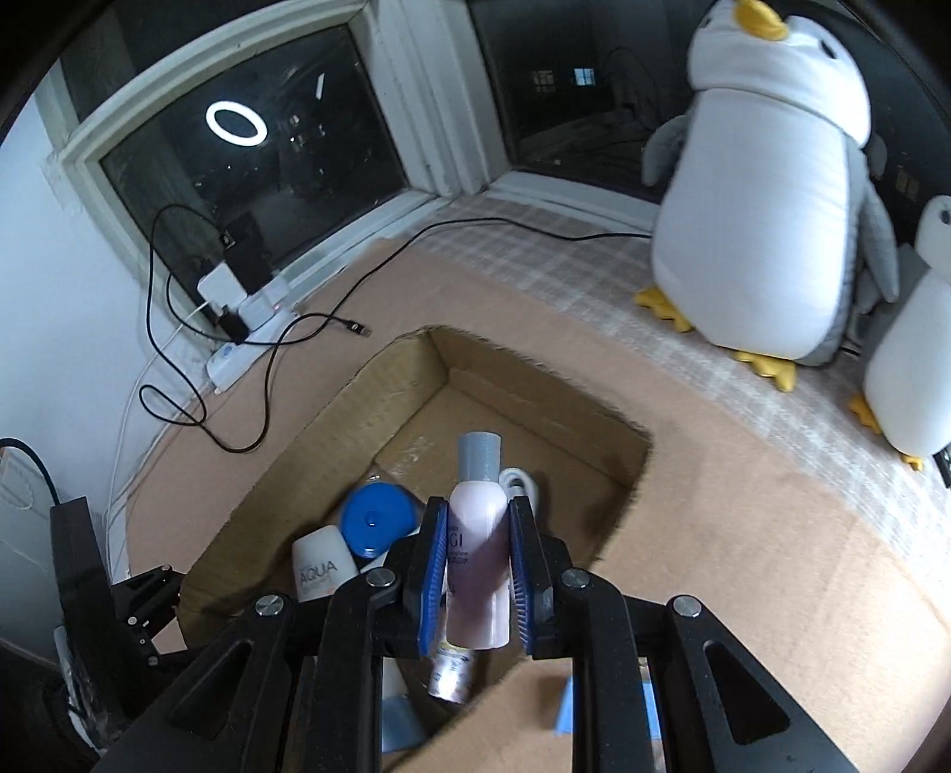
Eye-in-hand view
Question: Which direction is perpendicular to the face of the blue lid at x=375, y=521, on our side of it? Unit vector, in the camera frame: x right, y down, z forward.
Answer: x=-0.18, y=-0.61, z=-0.77

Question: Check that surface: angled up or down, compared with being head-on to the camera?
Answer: up

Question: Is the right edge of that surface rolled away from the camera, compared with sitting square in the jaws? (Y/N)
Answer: N

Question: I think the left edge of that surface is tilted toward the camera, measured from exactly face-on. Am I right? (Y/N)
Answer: N

